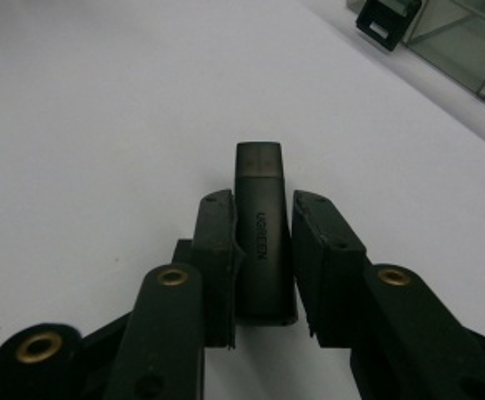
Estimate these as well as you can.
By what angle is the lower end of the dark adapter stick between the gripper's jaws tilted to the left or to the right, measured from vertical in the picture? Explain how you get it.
Ends: lower column 268, row 324; upper column 258, row 143
Result: 3 degrees to the right.
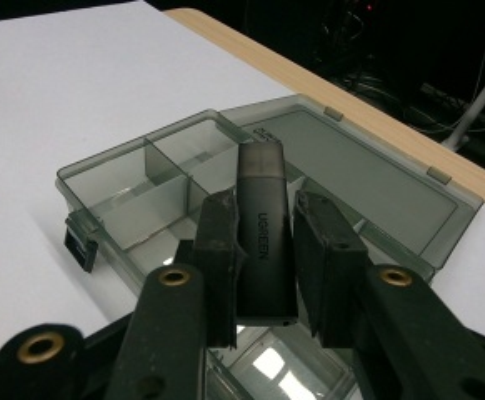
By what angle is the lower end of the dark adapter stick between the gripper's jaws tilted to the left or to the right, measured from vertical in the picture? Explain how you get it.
Ends: lower column 271, row 325; upper column 257, row 142
Result: 4 degrees to the right.
